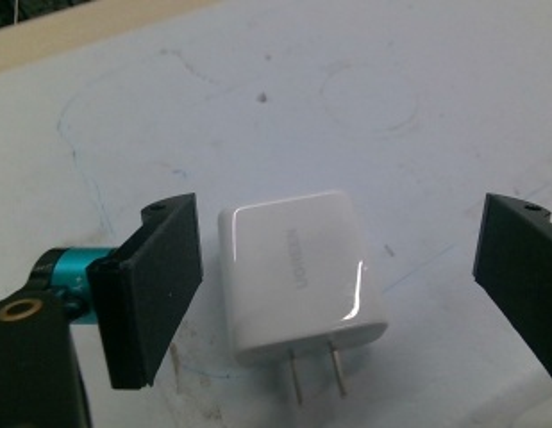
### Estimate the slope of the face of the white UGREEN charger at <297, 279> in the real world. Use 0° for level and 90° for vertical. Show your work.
Normal (right, down, forward): (-0.07, -0.51, -0.86)
Up: (-0.06, -0.52, -0.85)
Result: 1 deg.

